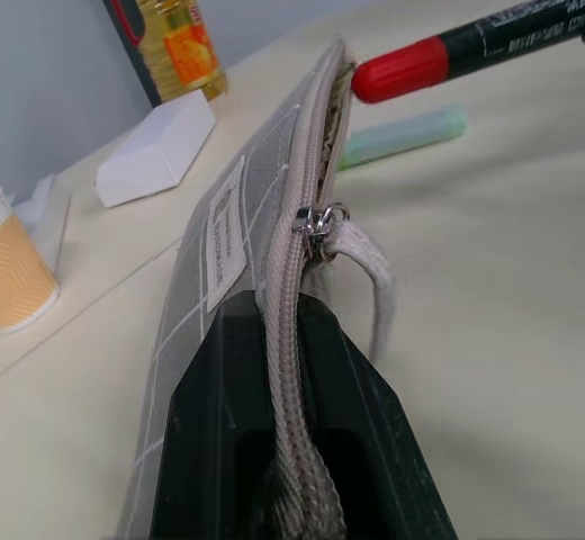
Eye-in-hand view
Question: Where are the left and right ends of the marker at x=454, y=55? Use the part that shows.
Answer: x=353, y=88 and x=584, y=12

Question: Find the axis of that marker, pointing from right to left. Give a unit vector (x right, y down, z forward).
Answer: x=-0.94, y=0.31, z=-0.13

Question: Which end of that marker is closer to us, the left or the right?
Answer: left

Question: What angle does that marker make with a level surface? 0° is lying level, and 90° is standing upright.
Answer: 7 degrees

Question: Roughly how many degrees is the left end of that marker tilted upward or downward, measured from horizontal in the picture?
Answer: down by 18 degrees

